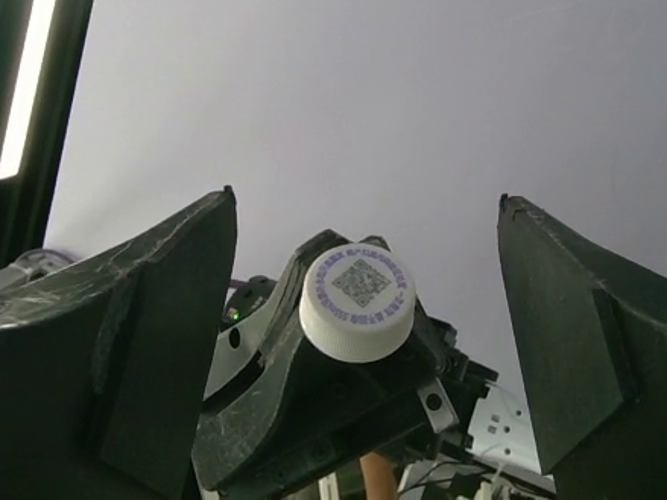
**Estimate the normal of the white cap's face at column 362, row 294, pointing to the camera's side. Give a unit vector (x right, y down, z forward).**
x=0.00, y=-0.55, z=-0.84

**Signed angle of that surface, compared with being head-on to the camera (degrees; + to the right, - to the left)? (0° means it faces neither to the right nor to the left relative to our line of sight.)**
2

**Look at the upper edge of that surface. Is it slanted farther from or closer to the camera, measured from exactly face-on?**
Farther.

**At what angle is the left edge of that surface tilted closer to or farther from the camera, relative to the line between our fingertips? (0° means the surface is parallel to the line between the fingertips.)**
Closer by 3 degrees.

